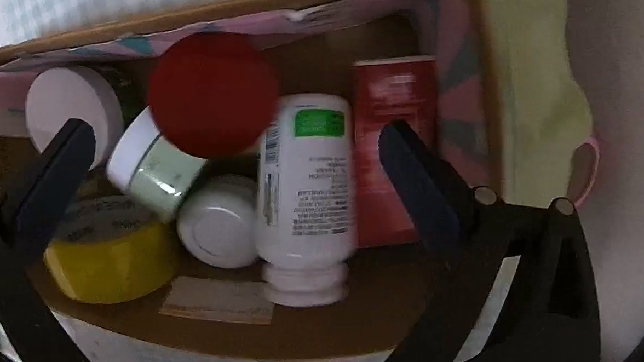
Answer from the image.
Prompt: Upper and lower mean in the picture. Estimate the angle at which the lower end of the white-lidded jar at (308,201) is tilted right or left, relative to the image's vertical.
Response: Left by 1 deg.

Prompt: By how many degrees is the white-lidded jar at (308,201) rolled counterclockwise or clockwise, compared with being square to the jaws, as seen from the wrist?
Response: Clockwise by 2 deg.

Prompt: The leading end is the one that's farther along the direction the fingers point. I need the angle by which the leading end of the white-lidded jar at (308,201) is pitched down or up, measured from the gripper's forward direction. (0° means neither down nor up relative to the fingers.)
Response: Up by 51 deg.

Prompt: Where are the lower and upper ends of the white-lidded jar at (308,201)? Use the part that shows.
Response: (303,306) and (307,94)

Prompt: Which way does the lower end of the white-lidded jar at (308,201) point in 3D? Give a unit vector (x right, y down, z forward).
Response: (0.02, 1.00, 0.04)

